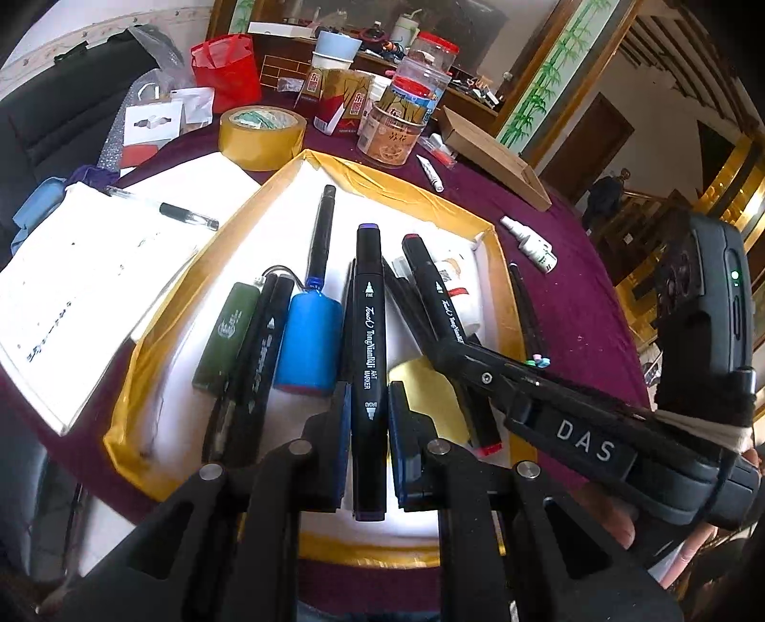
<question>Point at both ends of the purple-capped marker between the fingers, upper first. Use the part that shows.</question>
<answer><369, 224> and <369, 521></answer>
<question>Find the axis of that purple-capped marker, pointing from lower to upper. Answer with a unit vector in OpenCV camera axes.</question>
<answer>(-0.02, -0.90, 0.43)</answer>
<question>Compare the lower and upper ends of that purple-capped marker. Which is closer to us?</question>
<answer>Lower</answer>
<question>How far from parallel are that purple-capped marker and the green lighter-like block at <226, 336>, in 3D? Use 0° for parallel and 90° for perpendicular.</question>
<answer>14 degrees</answer>
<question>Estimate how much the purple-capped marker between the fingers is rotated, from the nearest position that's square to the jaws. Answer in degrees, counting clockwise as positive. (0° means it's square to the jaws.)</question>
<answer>0</answer>
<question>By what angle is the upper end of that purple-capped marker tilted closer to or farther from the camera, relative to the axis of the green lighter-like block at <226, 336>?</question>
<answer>Closer by 13 degrees</answer>
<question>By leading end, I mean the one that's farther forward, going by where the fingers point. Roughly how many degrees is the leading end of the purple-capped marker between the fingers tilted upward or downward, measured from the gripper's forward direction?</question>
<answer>Up by 50 degrees</answer>
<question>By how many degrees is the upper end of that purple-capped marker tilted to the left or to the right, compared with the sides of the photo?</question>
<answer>0 degrees</answer>
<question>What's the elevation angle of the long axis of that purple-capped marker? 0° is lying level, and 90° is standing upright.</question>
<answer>10 degrees</answer>
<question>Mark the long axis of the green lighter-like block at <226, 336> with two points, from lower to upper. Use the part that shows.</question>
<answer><206, 391> and <250, 282></answer>
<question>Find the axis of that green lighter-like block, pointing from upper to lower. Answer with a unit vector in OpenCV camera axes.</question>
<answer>(-0.07, 0.78, -0.62)</answer>
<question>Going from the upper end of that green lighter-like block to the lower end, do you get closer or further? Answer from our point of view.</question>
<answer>Closer</answer>
